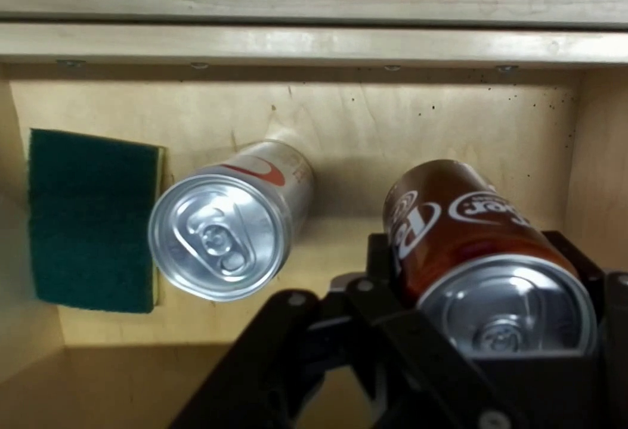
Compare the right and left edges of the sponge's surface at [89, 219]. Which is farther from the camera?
Left
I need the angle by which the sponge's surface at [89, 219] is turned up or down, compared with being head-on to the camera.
Down by 12°
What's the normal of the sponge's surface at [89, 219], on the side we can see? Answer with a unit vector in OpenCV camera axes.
(-0.10, 0.18, -0.98)
